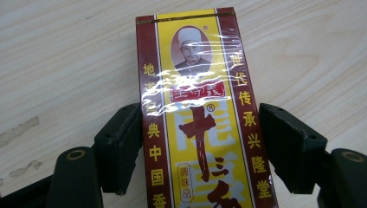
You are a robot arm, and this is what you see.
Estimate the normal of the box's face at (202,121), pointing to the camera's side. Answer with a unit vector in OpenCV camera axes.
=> x=0.00, y=-0.25, z=-0.97
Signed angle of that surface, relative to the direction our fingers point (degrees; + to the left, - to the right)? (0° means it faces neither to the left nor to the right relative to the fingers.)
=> 0
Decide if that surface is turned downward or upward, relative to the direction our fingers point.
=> Upward.
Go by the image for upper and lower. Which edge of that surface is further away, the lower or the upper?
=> The upper edge.
